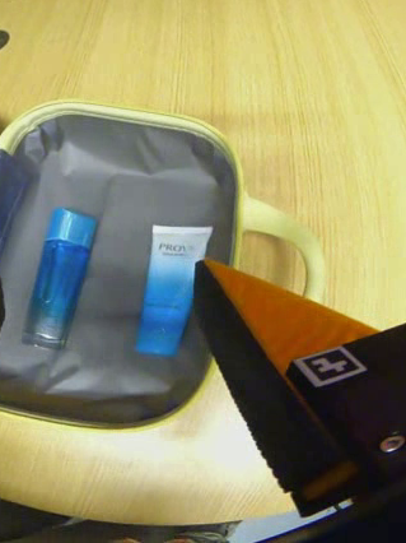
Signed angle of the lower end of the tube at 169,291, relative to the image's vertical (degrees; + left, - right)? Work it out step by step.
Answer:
Ends: lower 156,356; upper 179,225
Result: 10
